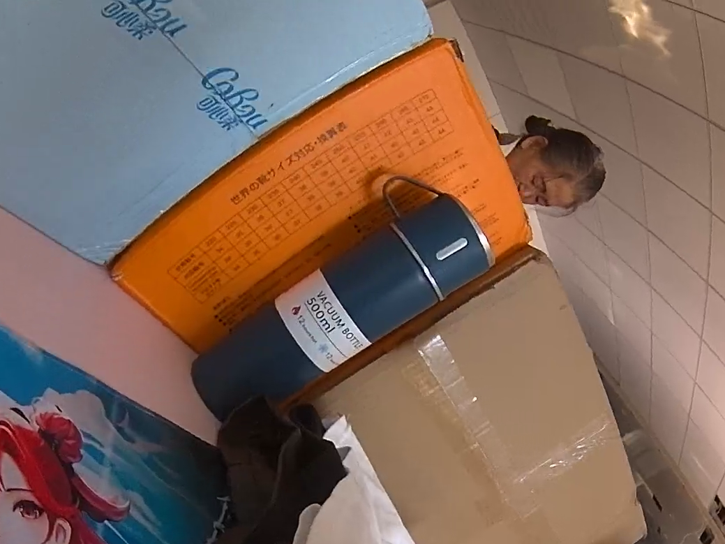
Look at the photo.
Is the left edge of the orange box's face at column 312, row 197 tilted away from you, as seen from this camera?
no
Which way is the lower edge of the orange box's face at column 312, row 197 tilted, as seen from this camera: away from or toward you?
away
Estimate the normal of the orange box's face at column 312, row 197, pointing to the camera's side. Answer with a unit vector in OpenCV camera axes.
(0.33, 0.45, -0.83)
